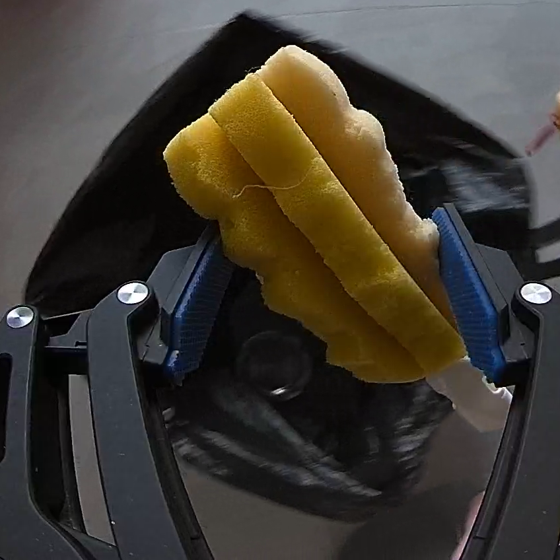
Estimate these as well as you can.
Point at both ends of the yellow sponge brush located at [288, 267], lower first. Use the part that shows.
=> [406, 391] and [181, 131]
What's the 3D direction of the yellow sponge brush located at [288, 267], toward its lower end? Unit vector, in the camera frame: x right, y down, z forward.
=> x=0.63, y=0.75, z=0.20
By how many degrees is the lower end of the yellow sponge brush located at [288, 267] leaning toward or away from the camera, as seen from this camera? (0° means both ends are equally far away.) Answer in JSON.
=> {"direction": "away", "degrees": 13}
